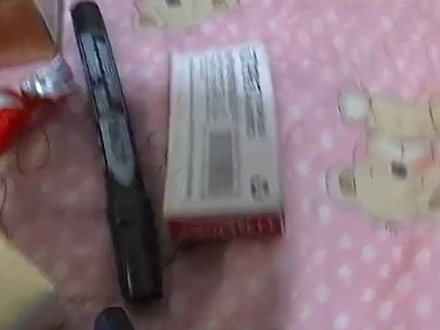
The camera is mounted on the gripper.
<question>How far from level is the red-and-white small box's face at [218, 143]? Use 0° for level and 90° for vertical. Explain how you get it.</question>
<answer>Normal (right, down, forward): [-0.18, -0.55, -0.81]
Up: [0.03, -0.48, -0.88]
Result: 13 deg</answer>
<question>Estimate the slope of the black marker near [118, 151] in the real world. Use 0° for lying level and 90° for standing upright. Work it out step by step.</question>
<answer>Ends: upper [80, 1]; lower [146, 304]
Axis, lower to upper (right, down, forward): [-0.27, -0.86, 0.43]
Up: [0.03, -0.48, -0.88]
Result: 1 deg</answer>
